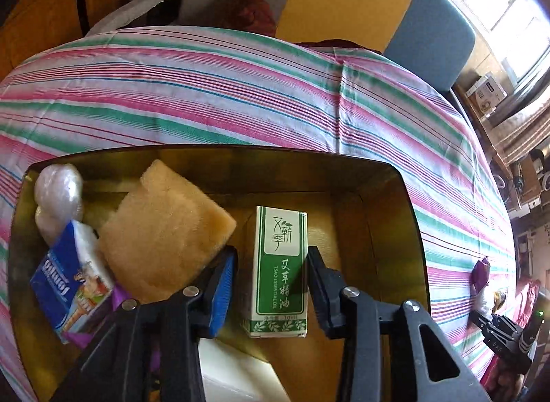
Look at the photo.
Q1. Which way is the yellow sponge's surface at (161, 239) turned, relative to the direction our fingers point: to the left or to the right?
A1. right

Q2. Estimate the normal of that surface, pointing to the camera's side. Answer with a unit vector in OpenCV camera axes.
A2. (0.31, -0.14, -0.94)

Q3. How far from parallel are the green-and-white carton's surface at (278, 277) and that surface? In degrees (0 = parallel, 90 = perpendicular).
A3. 11°

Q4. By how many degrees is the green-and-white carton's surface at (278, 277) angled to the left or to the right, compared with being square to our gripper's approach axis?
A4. right by 16°

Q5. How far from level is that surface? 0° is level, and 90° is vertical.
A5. 1°

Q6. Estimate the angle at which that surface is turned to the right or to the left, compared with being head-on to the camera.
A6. right by 16°

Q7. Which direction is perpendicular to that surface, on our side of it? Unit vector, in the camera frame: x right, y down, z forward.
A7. (0.26, -0.32, -0.91)

